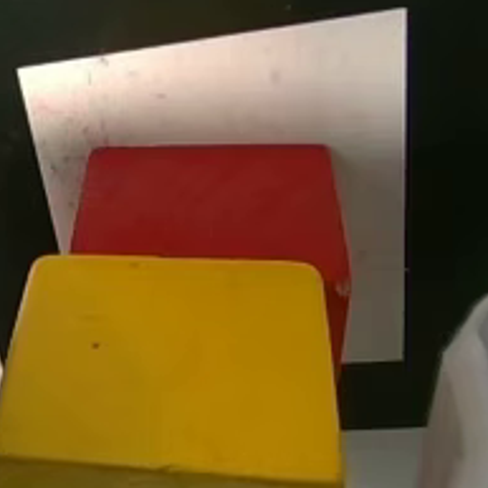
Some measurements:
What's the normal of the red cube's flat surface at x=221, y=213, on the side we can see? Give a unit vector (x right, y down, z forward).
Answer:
[0.02, -0.83, -0.55]
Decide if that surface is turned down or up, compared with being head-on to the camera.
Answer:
up
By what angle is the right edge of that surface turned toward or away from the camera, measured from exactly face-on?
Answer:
0 degrees
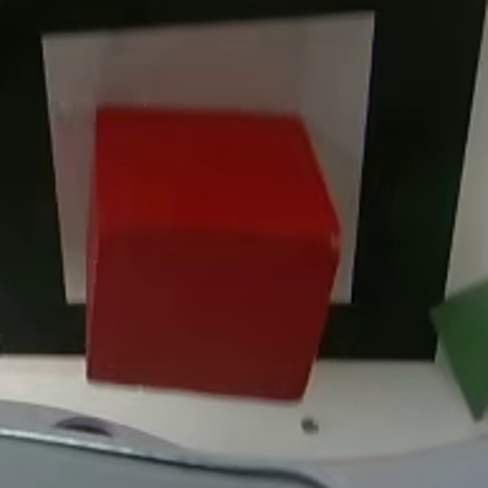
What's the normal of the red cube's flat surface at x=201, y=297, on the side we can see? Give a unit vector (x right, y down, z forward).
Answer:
[0.09, 0.62, -0.78]
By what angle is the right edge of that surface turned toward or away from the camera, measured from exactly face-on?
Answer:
4 degrees away from the camera
